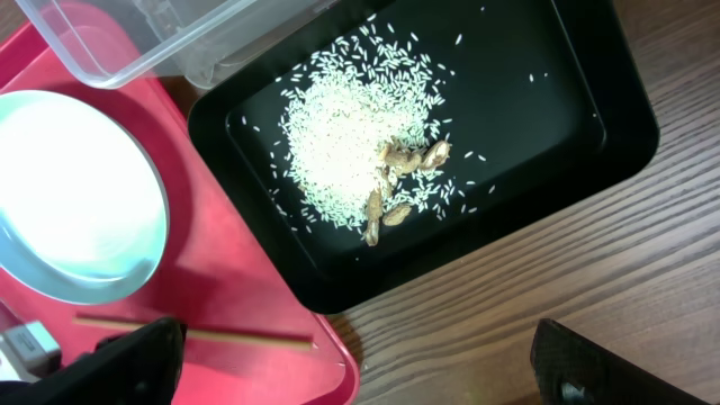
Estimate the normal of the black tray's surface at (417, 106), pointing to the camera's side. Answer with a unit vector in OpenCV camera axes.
x=-0.09, y=0.29, z=-0.95
